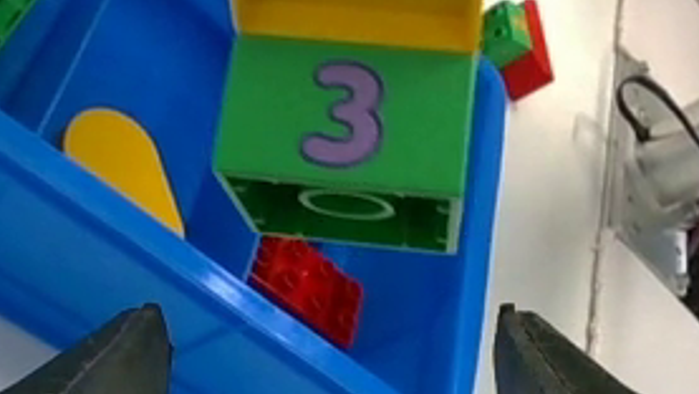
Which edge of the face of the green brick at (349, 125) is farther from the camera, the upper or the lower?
Upper.
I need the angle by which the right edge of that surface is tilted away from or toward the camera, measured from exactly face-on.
5° toward.
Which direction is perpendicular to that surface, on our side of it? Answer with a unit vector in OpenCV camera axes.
[-0.09, -0.24, -0.97]
